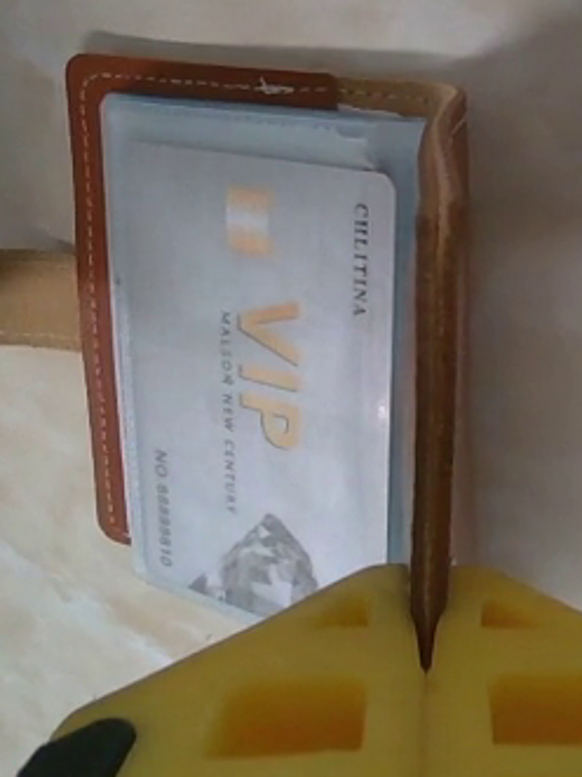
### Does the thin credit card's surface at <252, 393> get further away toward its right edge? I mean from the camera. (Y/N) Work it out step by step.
Normal (right, down, forward): (-0.60, 0.30, -0.74)
Result: N

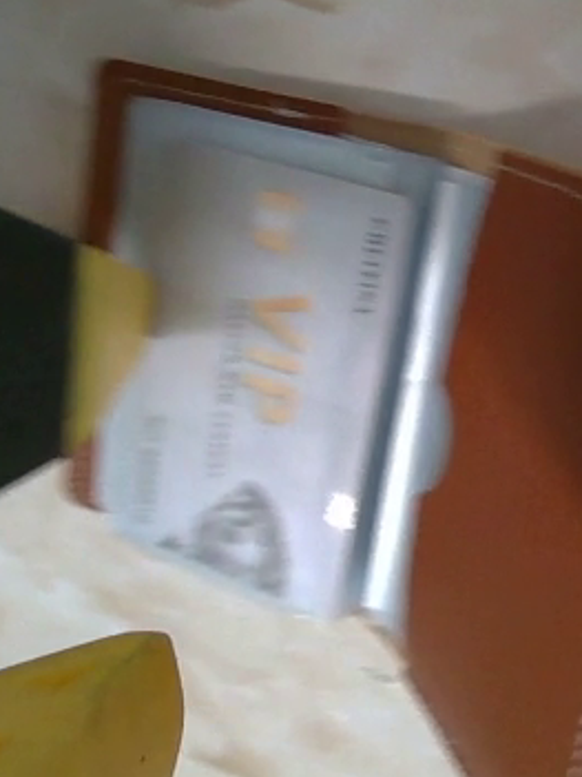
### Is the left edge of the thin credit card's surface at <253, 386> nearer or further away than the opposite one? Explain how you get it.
Normal (right, down, forward): (-0.56, 0.23, -0.80)
Result: further away

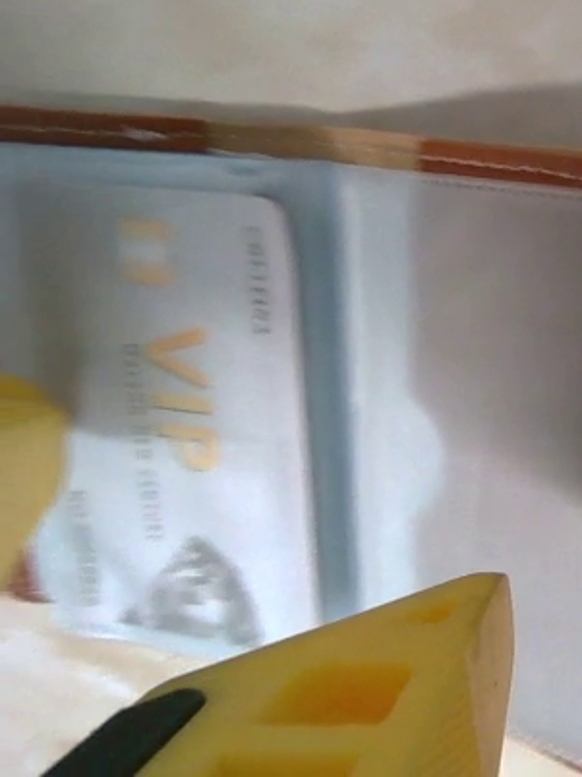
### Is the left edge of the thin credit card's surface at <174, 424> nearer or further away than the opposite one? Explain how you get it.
Normal (right, down, forward): (-0.57, 0.33, -0.76)
Result: further away

